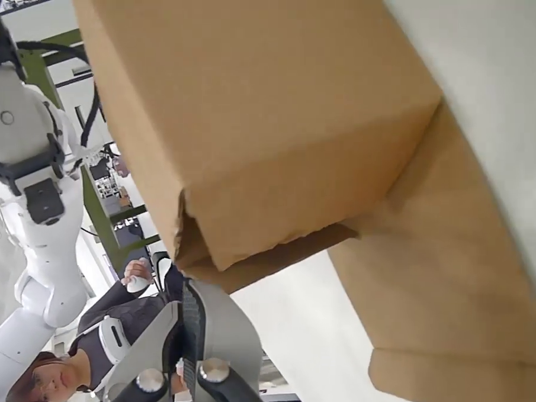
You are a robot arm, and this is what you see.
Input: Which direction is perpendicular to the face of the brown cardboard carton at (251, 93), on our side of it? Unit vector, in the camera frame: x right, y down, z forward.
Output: [0.26, -0.44, -0.86]
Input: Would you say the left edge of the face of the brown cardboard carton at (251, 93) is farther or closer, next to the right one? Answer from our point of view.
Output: Closer.
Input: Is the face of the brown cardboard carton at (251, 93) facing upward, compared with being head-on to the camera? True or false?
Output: True.
